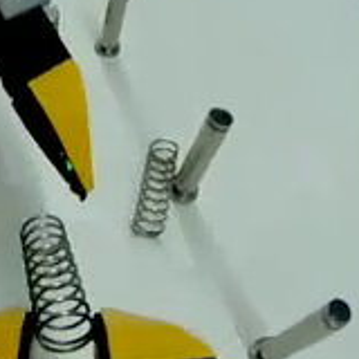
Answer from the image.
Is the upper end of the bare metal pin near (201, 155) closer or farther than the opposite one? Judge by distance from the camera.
closer

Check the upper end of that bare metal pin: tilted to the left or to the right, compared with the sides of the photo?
right

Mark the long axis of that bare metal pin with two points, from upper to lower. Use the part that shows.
(224, 109) and (177, 200)

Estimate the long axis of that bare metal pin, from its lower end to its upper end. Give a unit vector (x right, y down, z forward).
[0.28, -0.56, -0.78]

